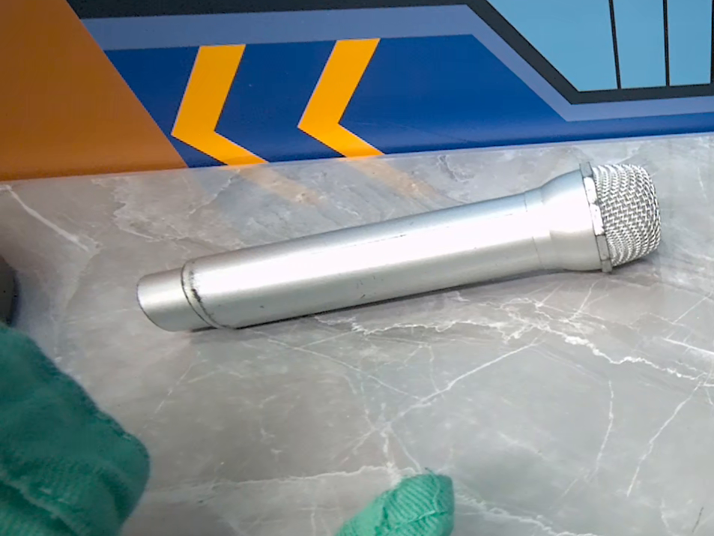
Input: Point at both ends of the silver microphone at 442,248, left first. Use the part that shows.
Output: 143,312 and 657,203
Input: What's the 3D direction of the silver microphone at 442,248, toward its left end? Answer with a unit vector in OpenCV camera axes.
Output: [-0.88, 0.27, 0.40]
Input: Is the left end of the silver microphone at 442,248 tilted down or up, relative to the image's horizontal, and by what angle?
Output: down by 12°
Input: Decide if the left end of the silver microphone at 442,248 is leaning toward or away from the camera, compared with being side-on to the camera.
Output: away
